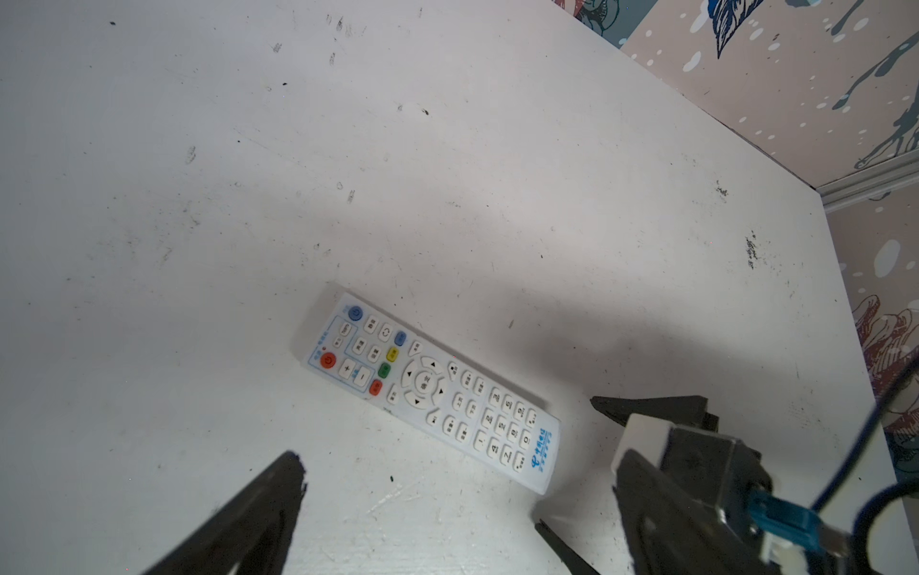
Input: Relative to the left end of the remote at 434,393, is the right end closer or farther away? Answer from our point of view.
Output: farther away
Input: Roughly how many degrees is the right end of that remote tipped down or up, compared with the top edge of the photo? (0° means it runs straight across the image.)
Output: 32 degrees down
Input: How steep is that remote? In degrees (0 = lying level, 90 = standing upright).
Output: 6 degrees
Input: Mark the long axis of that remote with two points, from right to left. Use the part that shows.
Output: 554,467 and 323,323
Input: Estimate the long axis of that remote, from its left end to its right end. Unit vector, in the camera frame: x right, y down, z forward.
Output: x=0.84, y=0.52, z=0.11
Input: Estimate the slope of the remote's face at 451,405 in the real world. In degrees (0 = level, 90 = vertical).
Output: 7 degrees
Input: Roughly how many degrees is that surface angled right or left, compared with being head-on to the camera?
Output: 17 degrees right
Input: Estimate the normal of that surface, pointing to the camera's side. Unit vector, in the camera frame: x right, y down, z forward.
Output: x=0.31, y=-0.32, z=-0.89
